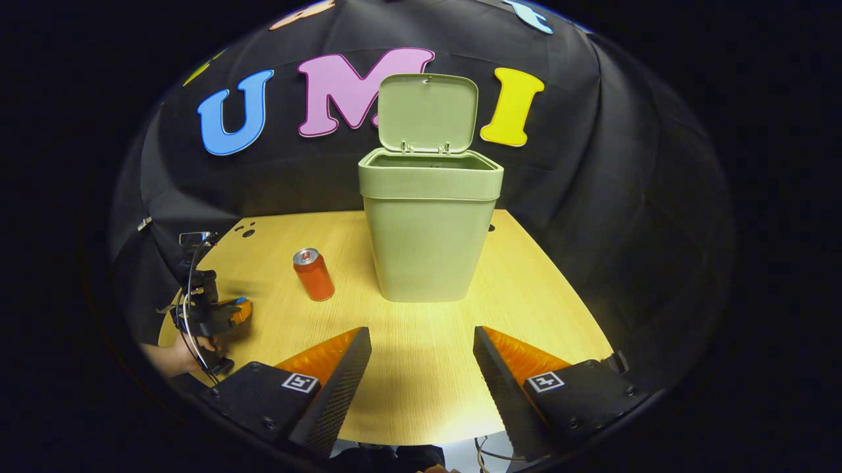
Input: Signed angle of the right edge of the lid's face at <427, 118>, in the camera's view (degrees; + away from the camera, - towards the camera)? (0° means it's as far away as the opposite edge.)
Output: 5
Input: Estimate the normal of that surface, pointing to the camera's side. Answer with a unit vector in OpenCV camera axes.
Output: (0.06, 0.59, -0.80)
